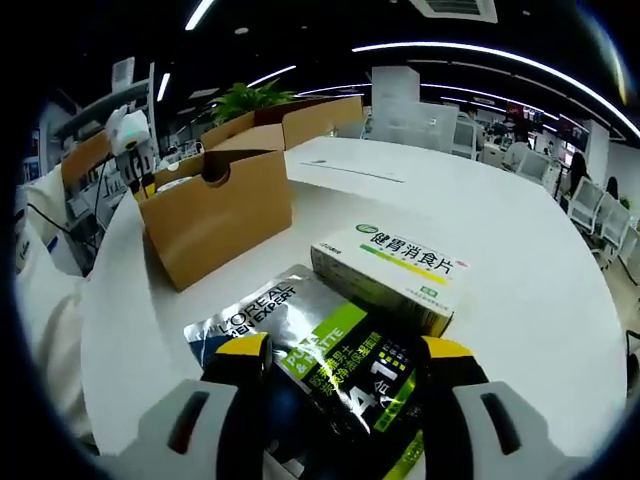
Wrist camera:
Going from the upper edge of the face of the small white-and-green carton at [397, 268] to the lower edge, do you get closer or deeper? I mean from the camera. Closer.
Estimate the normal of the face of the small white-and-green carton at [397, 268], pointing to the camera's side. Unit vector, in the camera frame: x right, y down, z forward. (-0.06, -0.83, -0.55)
